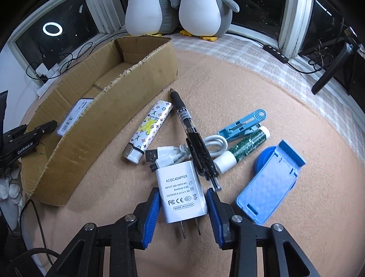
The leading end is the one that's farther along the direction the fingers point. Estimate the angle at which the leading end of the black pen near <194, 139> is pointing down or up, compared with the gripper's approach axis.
Up by 43°
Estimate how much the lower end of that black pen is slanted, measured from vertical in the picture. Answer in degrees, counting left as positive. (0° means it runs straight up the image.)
-24
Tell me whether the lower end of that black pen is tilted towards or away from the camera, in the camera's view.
Towards
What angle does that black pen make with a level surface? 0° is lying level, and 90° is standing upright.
8°
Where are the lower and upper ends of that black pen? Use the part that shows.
<216, 191> and <171, 88>
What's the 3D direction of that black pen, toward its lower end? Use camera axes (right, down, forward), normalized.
(0.28, 0.74, -0.61)
